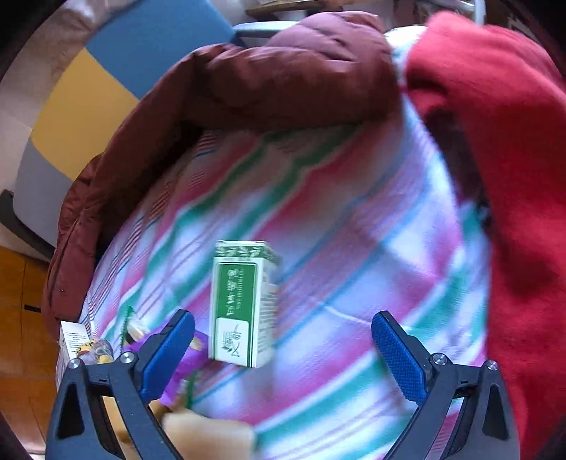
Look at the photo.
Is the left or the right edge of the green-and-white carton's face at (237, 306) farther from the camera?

Left.

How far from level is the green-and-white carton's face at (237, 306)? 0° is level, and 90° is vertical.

3 deg.

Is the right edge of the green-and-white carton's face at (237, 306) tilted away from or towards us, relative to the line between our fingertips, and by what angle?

Towards by 17 deg.

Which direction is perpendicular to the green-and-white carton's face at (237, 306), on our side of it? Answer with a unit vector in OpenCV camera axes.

x=-0.29, y=-0.31, z=-0.91

